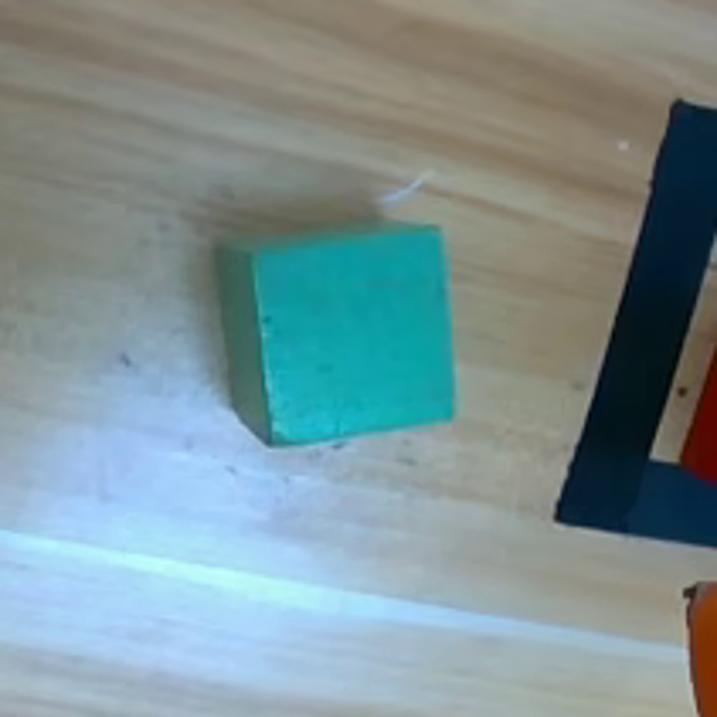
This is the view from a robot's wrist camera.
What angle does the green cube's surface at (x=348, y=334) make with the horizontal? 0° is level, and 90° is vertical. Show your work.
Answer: Normal (right, down, forward): x=0.27, y=0.13, z=-0.95
Up: x=0.27, y=0.13, z=-0.95
Result: 0°
